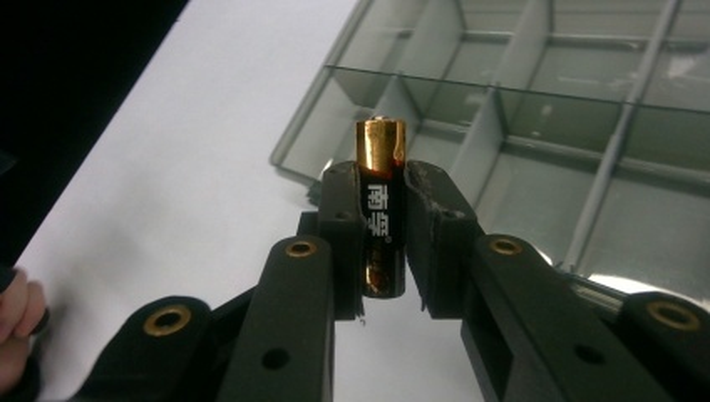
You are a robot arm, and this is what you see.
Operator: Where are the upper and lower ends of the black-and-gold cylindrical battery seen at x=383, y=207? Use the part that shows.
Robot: x=381, y=117 and x=386, y=297
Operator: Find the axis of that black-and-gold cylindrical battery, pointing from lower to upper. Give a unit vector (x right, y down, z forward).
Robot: (-0.05, -0.97, -0.25)
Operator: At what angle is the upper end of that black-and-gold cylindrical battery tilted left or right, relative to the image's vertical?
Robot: left by 2°
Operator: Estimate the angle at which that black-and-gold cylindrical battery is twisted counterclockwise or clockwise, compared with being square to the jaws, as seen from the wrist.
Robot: counterclockwise by 3°
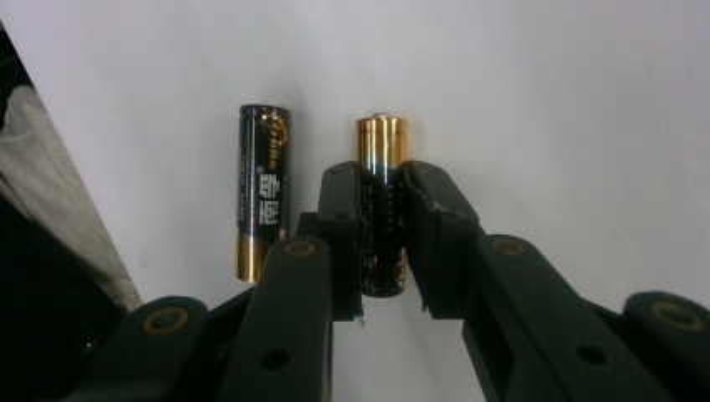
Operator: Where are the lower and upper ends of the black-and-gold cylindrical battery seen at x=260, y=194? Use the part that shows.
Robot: x=254, y=282 and x=266, y=105
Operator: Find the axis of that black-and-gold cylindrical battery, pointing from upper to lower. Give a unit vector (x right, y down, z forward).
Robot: (-0.10, 0.99, 0.13)
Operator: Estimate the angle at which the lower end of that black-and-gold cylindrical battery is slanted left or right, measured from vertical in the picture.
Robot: left by 4°
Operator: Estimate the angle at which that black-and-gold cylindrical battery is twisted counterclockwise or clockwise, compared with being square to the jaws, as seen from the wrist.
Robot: clockwise by 6°
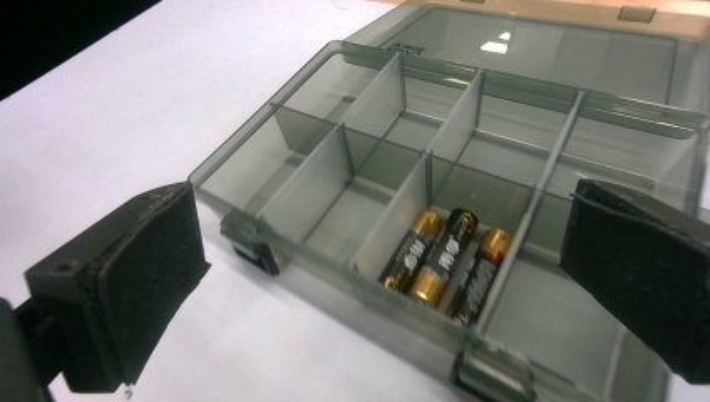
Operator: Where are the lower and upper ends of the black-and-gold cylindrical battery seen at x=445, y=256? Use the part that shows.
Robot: x=422, y=302 and x=467, y=210
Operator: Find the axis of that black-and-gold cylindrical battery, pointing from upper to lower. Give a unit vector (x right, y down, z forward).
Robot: (-0.50, 0.72, -0.48)
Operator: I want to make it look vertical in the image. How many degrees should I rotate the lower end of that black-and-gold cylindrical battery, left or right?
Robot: turn it right by 26°
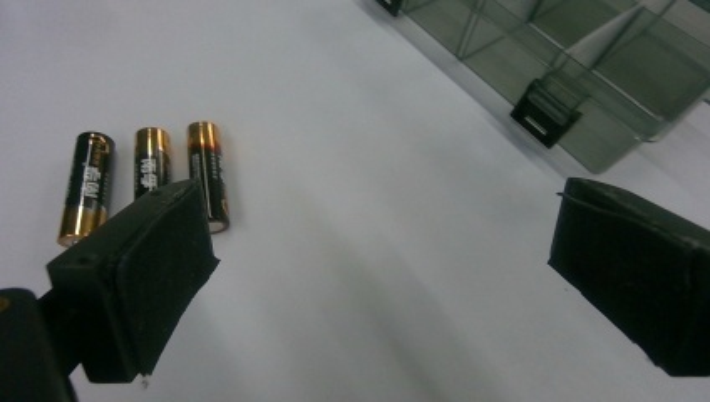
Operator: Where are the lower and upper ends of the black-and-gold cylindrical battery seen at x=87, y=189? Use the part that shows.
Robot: x=76, y=246 and x=97, y=133
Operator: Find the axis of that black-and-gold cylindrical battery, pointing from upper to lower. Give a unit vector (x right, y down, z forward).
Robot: (0.16, 0.88, -0.44)
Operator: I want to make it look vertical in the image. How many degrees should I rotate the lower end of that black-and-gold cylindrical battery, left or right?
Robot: turn it right by 11°
